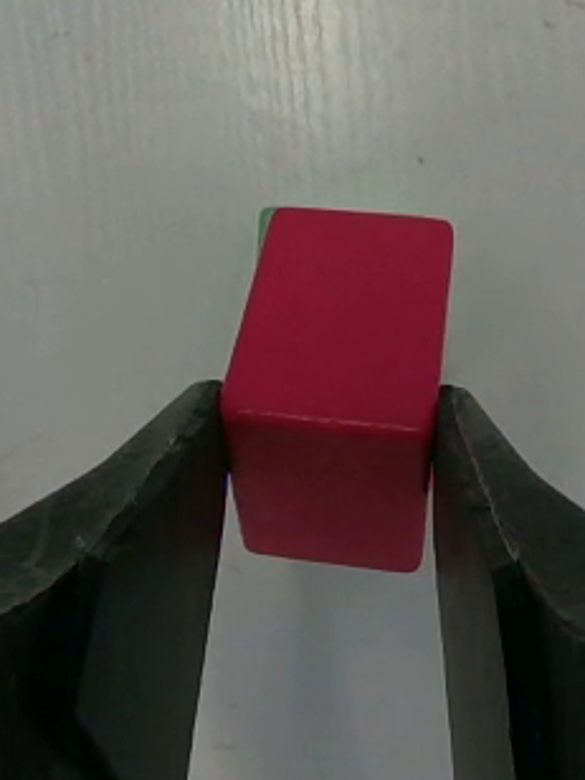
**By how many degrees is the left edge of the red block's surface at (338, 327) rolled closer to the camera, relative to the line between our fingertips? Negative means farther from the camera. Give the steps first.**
Normal (right, down, forward): x=-0.07, y=-0.60, z=-0.80
Line between the fingertips: x=1.00, y=0.01, z=-0.08
Result: -1

